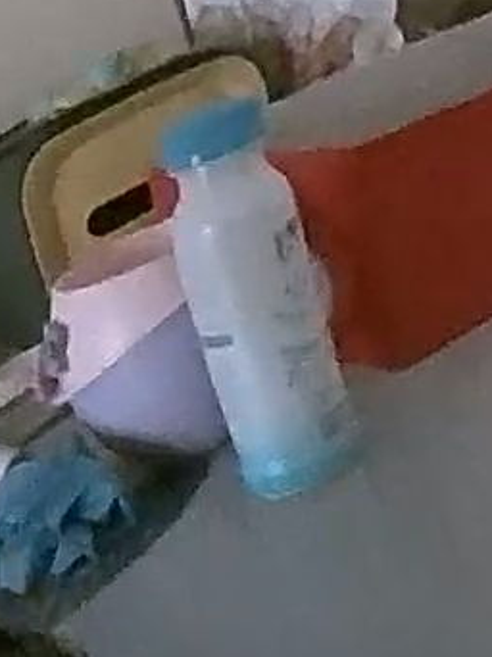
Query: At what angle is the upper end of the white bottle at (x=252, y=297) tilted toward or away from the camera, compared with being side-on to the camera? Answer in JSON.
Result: {"direction": "toward", "degrees": 11}
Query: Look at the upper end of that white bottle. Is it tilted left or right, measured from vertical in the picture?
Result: Left.
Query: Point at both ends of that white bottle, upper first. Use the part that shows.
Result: (x=205, y=106) and (x=310, y=487)
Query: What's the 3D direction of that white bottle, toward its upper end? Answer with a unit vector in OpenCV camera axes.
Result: (-0.33, -0.92, -0.20)
